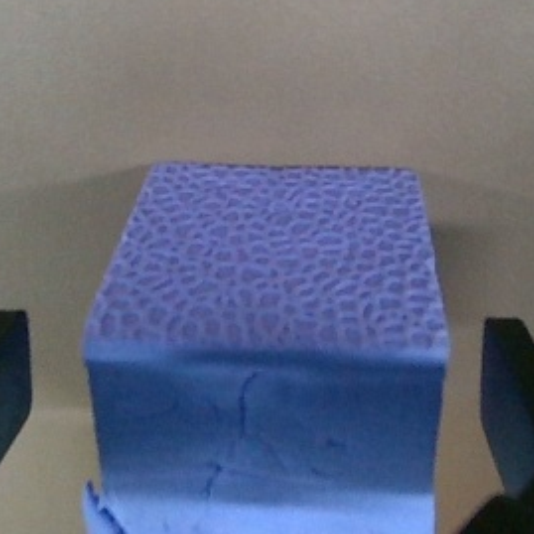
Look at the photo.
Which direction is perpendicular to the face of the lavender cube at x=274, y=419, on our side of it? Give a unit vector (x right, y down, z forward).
(-0.07, 0.58, -0.81)
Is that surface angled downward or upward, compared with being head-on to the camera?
Down
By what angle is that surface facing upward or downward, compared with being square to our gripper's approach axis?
Down by 16 deg
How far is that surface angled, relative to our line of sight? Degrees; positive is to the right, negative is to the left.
-4
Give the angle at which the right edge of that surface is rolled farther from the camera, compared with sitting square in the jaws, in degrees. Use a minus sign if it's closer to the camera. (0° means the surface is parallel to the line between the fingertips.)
-1
